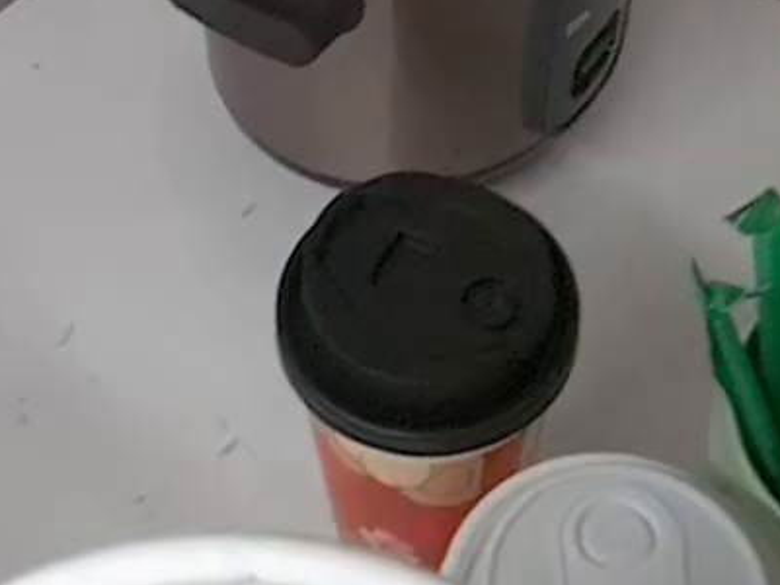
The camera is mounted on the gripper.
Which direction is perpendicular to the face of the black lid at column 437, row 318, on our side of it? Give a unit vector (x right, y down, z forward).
(0.01, -0.61, -0.79)
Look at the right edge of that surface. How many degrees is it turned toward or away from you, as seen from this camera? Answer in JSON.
{"direction": "away", "degrees": 3}
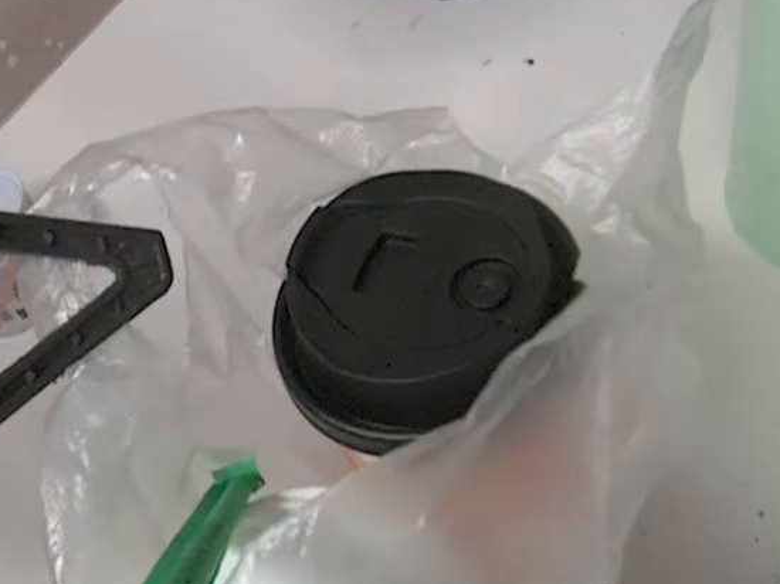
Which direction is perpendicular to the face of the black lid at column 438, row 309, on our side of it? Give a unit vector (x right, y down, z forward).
(-0.19, -0.63, -0.75)
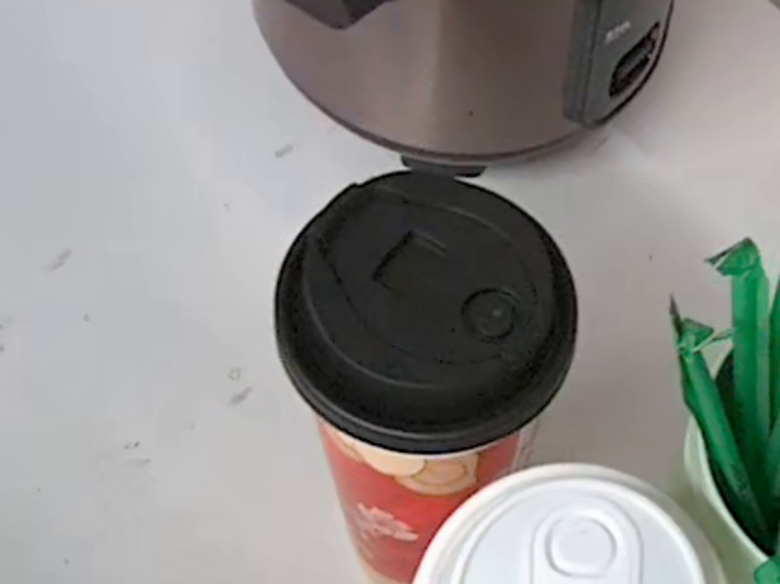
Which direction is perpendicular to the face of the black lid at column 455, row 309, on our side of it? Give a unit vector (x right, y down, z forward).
(0.02, -0.54, -0.84)
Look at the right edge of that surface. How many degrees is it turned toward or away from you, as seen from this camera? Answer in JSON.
{"direction": "away", "degrees": 4}
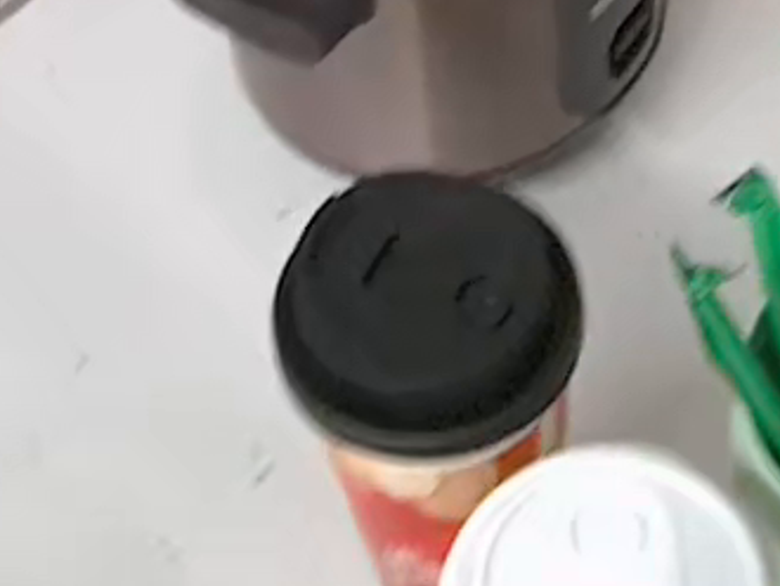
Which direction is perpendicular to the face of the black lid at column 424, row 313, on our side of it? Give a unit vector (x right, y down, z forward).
(-0.11, -0.59, -0.80)
